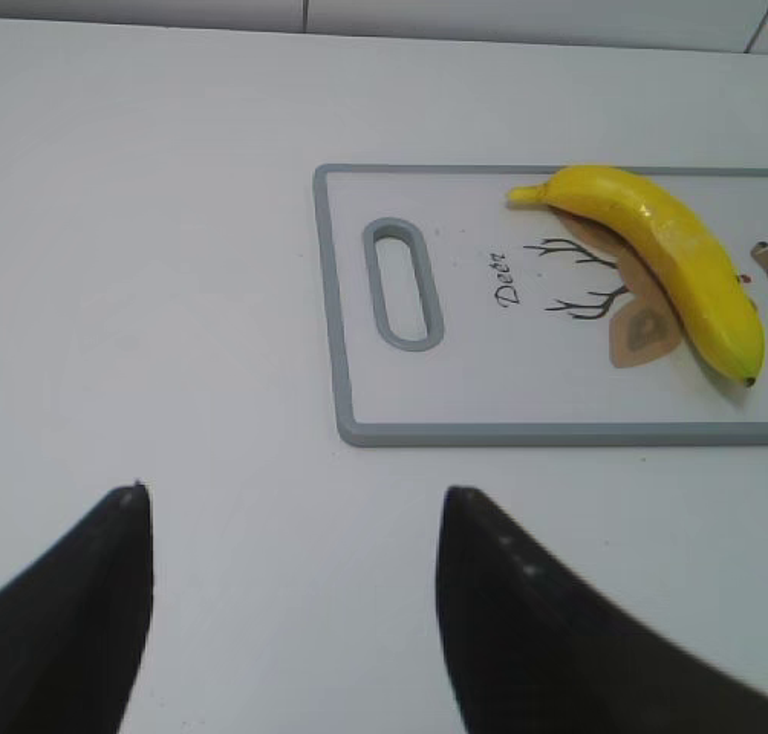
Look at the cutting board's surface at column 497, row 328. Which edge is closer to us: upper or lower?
Lower.
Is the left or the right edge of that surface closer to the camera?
Left.
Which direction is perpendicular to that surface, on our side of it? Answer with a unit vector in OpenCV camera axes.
x=0.14, y=-0.60, z=-0.78
